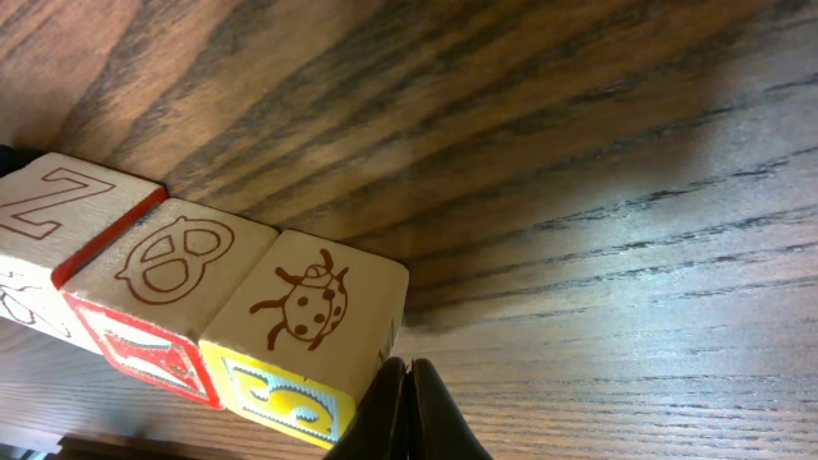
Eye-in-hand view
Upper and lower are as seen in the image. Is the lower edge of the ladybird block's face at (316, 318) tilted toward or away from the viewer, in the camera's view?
toward the viewer
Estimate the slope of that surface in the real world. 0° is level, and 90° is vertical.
89°
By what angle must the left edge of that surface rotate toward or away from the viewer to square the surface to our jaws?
turn it away from the viewer by 7°
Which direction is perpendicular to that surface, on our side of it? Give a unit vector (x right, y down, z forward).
x=0.13, y=-0.71, z=-0.69
